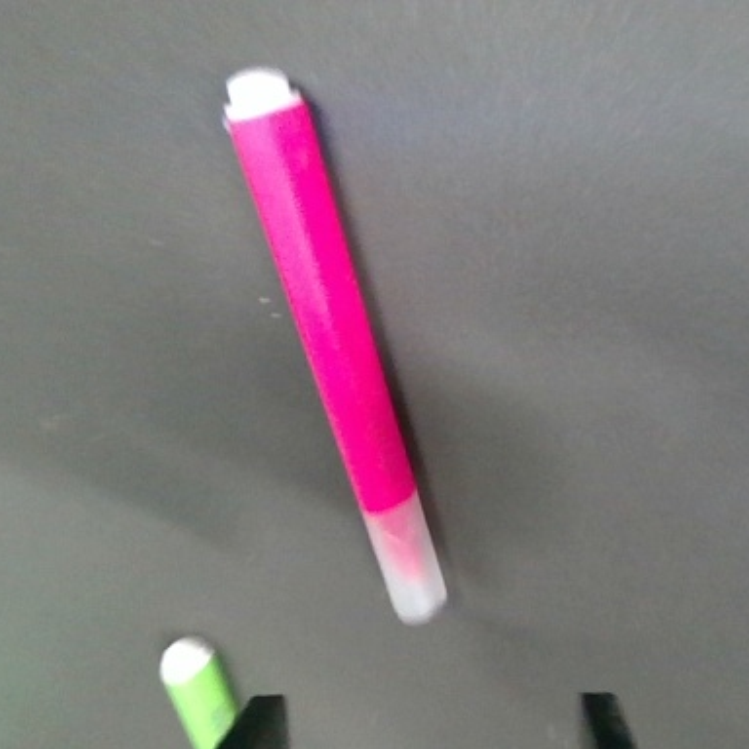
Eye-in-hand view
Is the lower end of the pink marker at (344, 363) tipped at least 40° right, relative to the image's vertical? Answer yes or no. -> no
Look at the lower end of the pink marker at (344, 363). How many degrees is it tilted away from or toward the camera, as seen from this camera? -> 23° away
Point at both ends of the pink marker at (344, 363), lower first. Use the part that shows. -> (427, 620) and (250, 69)
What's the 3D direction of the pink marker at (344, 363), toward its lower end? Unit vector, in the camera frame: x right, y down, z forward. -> (0.26, 0.89, 0.36)
